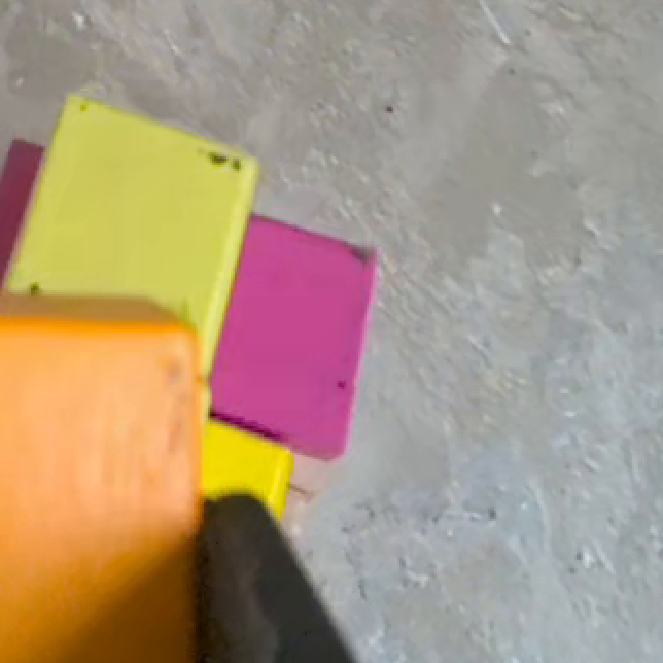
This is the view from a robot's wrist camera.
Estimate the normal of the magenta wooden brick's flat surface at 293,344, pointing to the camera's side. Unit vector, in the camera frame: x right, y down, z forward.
x=0.18, y=-0.17, z=-0.97
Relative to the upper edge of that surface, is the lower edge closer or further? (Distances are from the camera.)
closer
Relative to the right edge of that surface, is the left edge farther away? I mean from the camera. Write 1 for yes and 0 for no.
0
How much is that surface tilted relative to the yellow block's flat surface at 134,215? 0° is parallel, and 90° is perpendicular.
2 degrees
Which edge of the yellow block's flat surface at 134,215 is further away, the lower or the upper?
the upper edge
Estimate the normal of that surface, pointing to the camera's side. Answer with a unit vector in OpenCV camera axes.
x=0.14, y=-0.19, z=-0.97
